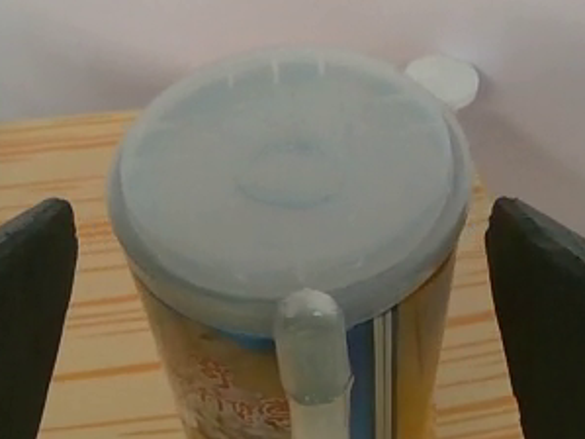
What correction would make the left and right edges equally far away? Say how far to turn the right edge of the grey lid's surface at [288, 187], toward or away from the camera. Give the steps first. Normal (right, down, forward): [-0.06, -0.63, -0.78]
Result: turn it 5 degrees away from the camera
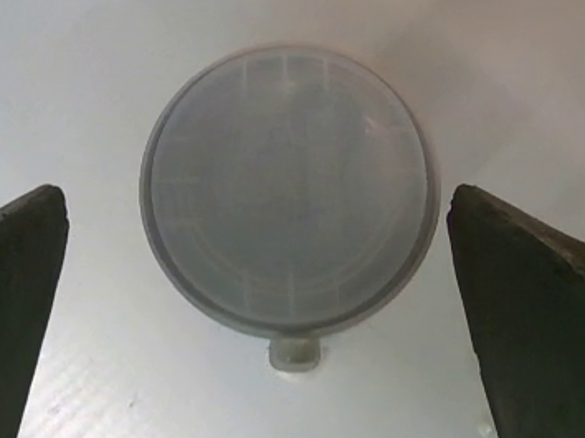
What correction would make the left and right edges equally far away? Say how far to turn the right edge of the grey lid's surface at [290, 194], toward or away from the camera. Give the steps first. Normal (right, down, forward): [0.00, -0.14, -0.99]
Result: 0 degrees
